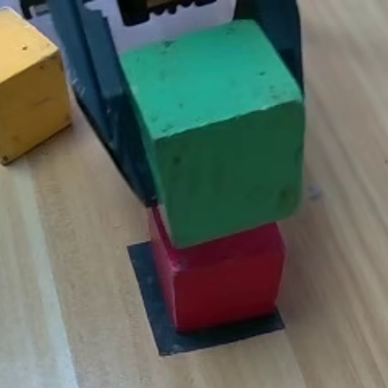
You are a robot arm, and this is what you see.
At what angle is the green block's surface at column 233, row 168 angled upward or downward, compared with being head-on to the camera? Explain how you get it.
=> Normal (right, down, forward): x=0.27, y=0.60, z=-0.75
Result: 37 degrees down
